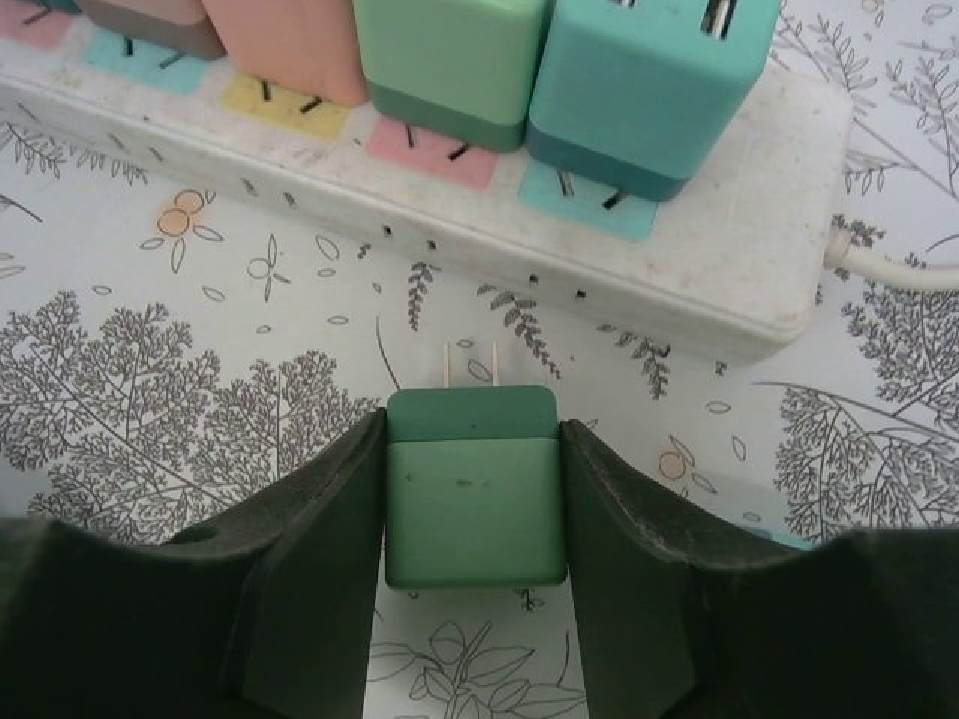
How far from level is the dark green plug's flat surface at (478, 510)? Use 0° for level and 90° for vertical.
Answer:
1 deg
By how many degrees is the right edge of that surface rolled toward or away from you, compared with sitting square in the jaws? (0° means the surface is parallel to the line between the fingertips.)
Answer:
1 deg away from me
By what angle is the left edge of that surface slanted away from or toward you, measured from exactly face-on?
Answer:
0 deg
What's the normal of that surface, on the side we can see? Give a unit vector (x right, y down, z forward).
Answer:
x=0.00, y=-0.29, z=-0.96
